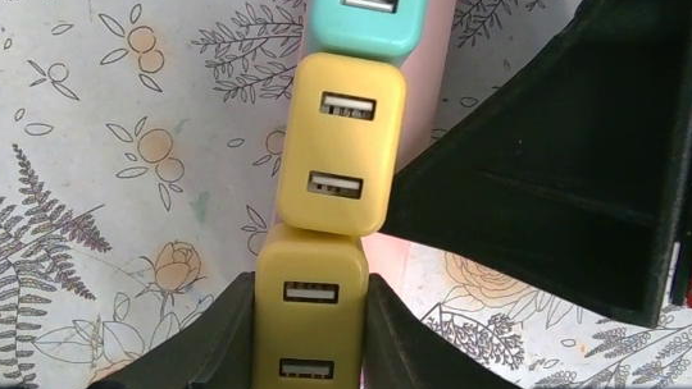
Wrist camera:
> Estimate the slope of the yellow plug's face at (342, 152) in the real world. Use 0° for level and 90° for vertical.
4 deg
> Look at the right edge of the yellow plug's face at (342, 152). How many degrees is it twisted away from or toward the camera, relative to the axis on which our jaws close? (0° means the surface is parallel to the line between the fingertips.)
2 deg toward the camera
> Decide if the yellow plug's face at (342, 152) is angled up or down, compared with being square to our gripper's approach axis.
Up
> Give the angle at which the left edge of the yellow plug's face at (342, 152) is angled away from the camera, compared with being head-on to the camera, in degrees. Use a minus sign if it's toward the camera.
0
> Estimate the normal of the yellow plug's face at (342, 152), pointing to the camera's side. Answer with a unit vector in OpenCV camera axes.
(0.00, 0.09, -1.00)
